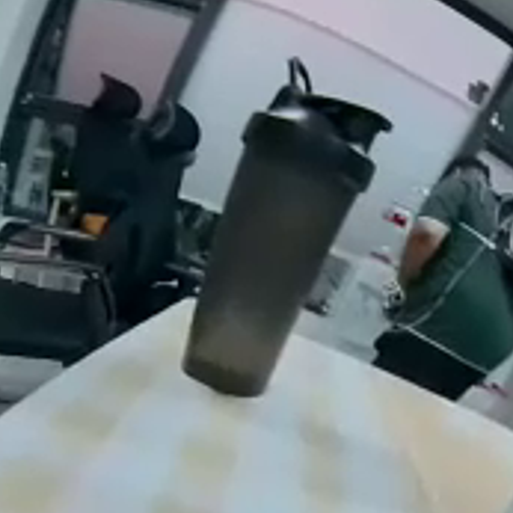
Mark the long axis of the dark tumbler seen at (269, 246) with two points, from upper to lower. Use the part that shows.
(332, 92) and (222, 392)
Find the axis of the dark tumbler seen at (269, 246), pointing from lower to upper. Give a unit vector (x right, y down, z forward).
(0.33, -0.93, -0.16)
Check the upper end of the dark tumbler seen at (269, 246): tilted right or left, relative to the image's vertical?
right
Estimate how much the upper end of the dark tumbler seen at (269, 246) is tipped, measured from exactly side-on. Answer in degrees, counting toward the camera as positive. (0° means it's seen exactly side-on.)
8
